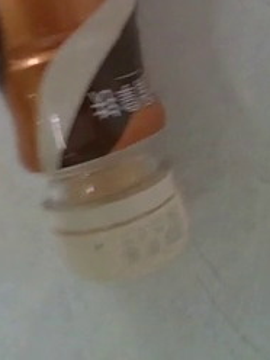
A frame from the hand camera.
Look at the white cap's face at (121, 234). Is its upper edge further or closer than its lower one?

closer

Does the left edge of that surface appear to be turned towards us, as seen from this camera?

yes

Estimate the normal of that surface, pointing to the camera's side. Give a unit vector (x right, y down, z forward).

(0.27, 0.30, -0.91)

